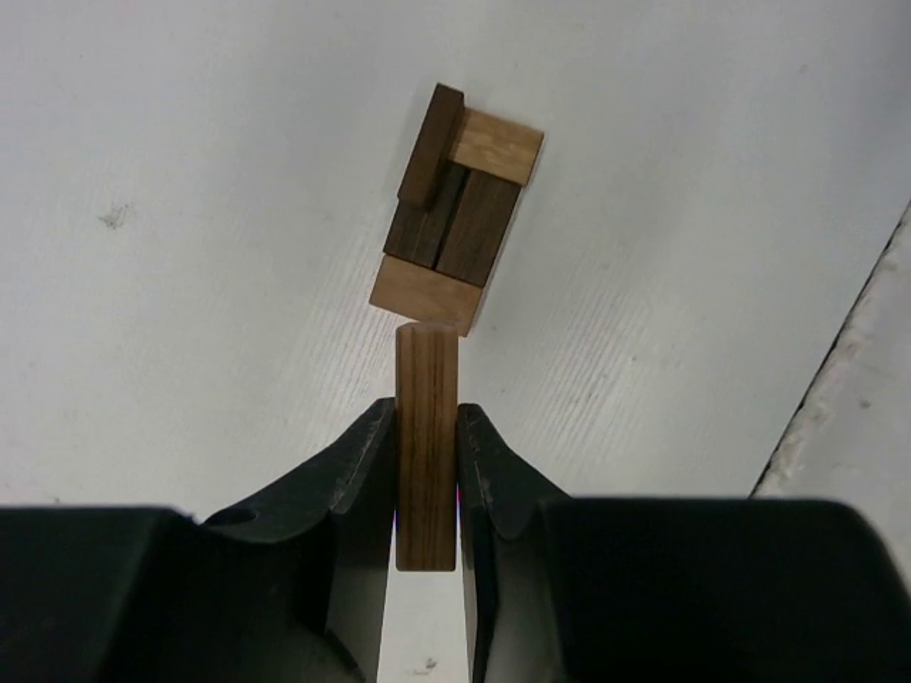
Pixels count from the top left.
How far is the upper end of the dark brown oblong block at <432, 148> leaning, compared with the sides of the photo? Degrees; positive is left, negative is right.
-20
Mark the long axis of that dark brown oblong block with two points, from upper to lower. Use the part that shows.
<453, 88> and <411, 205>
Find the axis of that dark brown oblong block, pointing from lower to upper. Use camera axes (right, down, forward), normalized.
x=0.35, y=-0.93, z=-0.11
